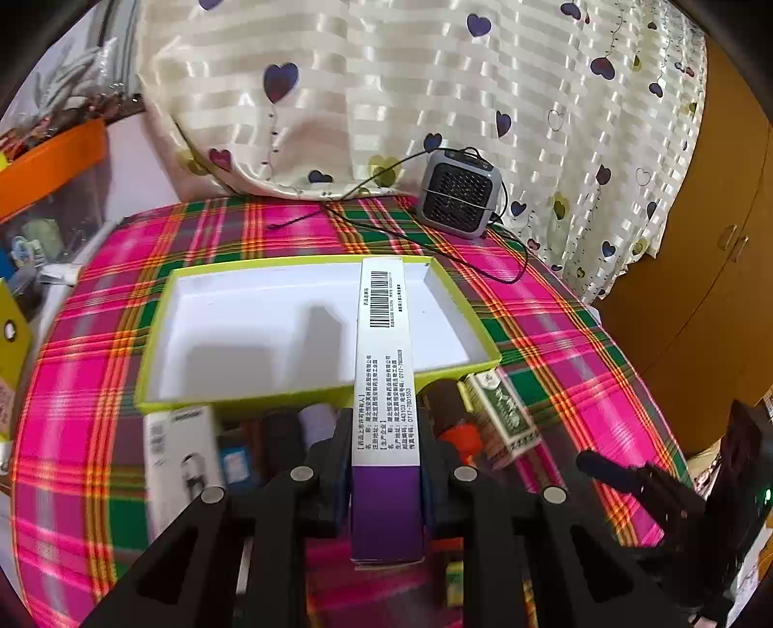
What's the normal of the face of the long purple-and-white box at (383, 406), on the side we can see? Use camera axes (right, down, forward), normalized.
[-0.01, -0.72, -0.70]
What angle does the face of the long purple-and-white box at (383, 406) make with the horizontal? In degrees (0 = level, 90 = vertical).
12°
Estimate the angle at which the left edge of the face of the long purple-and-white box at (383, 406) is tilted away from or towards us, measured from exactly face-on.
away from us by 1°
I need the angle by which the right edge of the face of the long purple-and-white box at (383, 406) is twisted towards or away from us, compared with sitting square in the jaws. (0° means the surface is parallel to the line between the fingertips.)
towards us by 2°
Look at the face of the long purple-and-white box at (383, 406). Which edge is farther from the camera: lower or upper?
the upper edge
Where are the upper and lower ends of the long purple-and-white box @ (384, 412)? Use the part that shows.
(378, 256) and (390, 565)
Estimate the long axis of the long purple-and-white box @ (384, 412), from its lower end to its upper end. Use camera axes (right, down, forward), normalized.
[-0.04, -0.71, 0.71]
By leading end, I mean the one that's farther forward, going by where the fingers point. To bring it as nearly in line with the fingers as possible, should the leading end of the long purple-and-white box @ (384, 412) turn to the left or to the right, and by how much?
turn it to the right by 2°
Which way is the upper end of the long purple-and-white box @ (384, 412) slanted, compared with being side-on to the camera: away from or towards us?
away from us
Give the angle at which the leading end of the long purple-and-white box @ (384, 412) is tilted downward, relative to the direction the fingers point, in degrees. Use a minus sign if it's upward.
-34
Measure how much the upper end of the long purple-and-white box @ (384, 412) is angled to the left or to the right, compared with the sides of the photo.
to the left by 2°
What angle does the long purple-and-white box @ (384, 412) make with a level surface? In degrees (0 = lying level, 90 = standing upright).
3°
